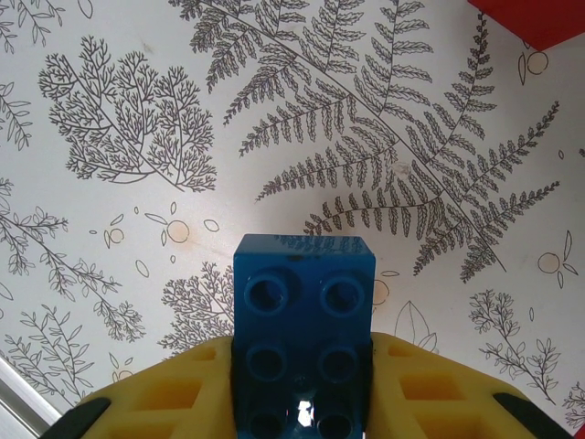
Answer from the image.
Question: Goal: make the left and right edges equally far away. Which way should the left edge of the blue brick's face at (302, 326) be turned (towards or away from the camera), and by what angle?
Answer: 0 degrees

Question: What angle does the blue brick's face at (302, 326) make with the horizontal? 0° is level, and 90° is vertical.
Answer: 7 degrees

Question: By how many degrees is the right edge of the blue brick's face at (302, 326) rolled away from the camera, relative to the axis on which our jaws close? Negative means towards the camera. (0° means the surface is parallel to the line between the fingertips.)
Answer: -1

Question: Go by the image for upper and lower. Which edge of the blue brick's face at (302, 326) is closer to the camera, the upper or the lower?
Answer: the upper edge

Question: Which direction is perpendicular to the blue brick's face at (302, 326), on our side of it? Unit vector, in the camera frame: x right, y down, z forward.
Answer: [-0.03, 0.08, -1.00]

